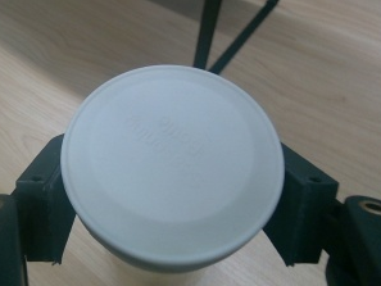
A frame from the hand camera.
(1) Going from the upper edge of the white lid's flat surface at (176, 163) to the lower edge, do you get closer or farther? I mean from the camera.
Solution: closer
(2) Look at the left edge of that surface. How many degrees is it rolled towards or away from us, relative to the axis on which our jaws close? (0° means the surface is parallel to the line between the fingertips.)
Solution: 1° away from us
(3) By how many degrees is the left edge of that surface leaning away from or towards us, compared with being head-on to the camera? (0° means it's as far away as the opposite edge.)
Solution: 7° towards us
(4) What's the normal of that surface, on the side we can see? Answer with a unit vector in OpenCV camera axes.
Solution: (0.15, -0.48, -0.87)
